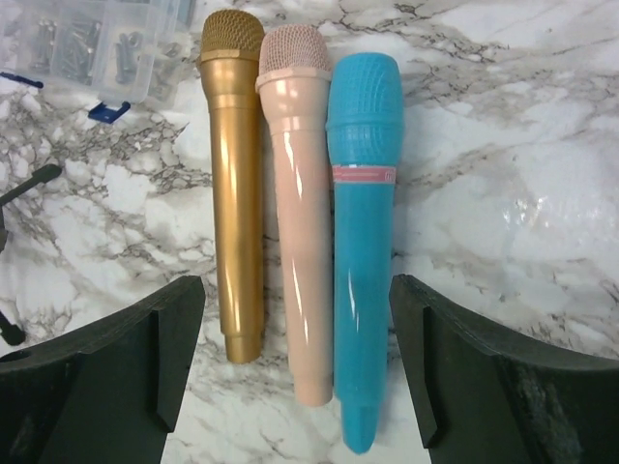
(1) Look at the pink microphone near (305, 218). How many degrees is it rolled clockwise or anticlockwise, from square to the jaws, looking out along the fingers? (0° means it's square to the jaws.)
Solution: 4 deg anticlockwise
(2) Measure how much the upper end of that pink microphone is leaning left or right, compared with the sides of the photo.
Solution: 4 deg left
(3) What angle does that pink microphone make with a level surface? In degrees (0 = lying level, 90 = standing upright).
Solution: 4 deg
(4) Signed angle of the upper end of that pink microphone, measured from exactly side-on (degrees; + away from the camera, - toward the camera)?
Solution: -4
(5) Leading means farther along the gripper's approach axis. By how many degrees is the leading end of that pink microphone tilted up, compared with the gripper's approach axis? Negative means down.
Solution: 46
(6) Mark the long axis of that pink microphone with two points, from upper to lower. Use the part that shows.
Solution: (293, 25) and (317, 405)
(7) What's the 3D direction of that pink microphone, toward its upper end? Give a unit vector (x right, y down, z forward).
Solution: (-0.06, -0.99, -0.09)
